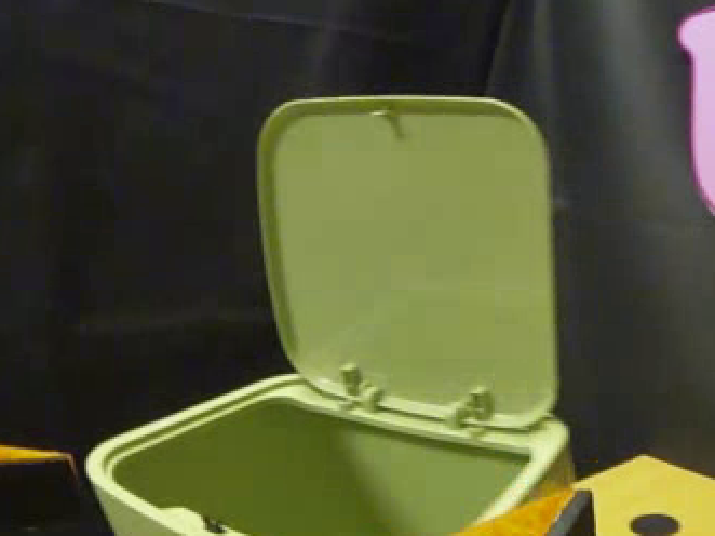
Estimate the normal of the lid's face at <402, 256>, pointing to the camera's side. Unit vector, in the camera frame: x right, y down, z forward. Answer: [-0.59, 0.28, -0.76]
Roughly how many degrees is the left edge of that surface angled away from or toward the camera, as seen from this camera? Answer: 34° away from the camera
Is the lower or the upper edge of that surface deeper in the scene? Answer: the lower edge
